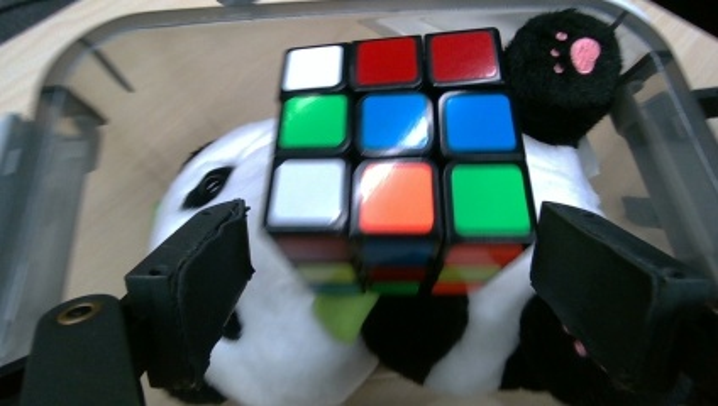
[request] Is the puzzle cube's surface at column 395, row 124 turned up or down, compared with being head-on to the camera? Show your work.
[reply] Normal (right, down, forward): x=-0.08, y=-0.37, z=-0.93
Result: up
